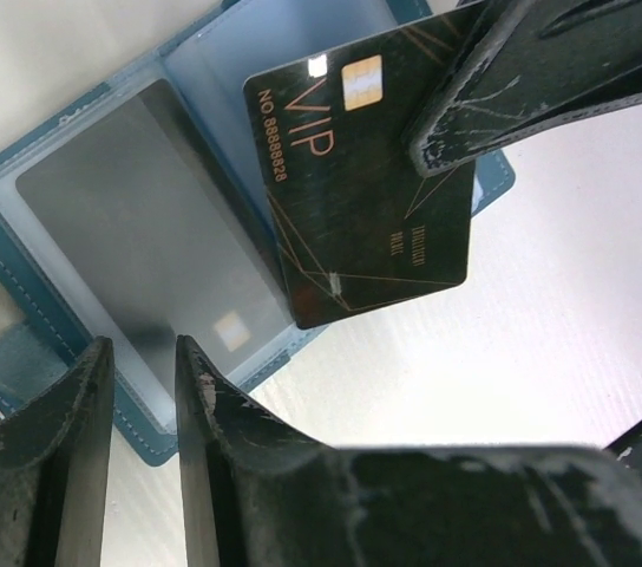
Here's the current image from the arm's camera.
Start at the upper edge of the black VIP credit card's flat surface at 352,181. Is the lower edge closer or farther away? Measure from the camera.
Farther away
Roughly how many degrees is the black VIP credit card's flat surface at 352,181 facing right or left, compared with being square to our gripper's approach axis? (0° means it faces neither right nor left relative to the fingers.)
Right by 1 deg
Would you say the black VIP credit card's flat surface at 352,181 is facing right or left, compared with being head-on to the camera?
Right
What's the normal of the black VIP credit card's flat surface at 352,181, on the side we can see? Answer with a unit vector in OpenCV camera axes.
x=0.28, y=0.62, z=-0.73
